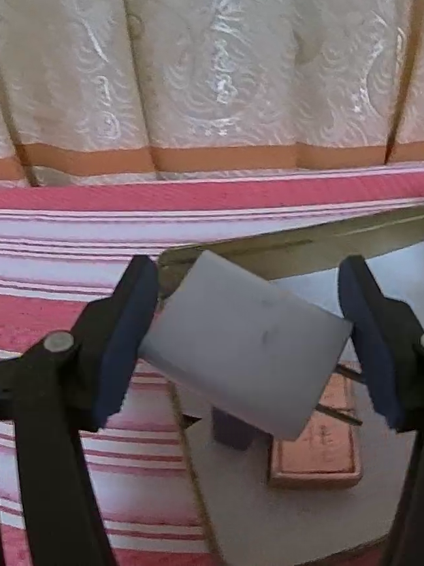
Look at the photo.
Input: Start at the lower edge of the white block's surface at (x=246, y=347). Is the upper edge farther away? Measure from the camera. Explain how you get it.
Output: Normal (right, down, forward): [-0.04, -0.35, -0.94]
Result: yes
